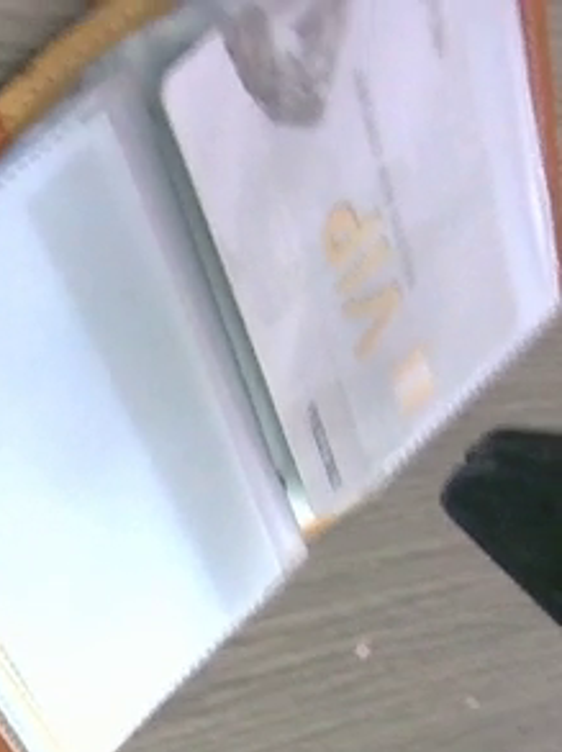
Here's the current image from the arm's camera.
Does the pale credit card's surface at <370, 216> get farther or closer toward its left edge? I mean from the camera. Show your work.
Normal (right, down, forward): (0.78, 0.12, -0.61)
Result: closer
